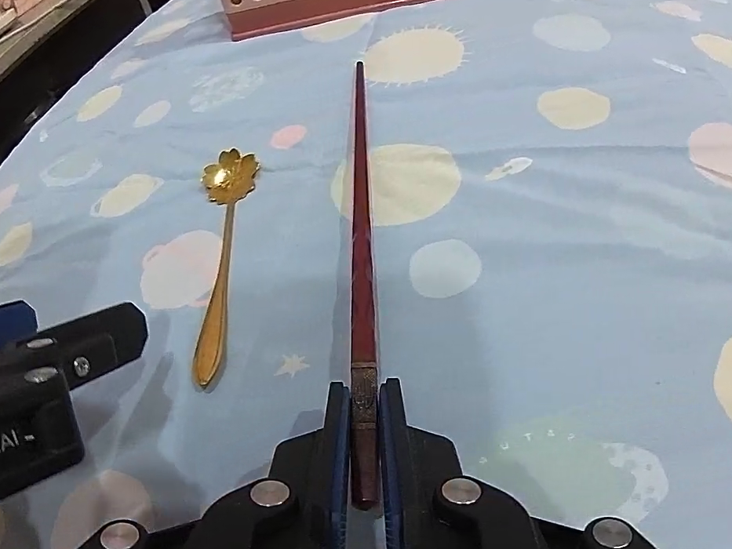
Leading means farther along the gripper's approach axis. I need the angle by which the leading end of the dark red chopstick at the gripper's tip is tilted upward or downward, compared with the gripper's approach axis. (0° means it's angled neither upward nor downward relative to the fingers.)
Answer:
33 degrees up
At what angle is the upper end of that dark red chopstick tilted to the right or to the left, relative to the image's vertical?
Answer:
1 degree left
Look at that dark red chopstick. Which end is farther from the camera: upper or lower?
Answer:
upper
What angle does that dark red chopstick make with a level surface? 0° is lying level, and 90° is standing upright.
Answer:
4 degrees
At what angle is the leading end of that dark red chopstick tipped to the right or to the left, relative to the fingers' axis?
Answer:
1 degree left
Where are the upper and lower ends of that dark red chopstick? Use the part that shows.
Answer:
(359, 62) and (366, 509)
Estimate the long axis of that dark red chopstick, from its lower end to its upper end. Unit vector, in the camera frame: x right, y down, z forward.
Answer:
(-0.02, -0.74, 0.68)
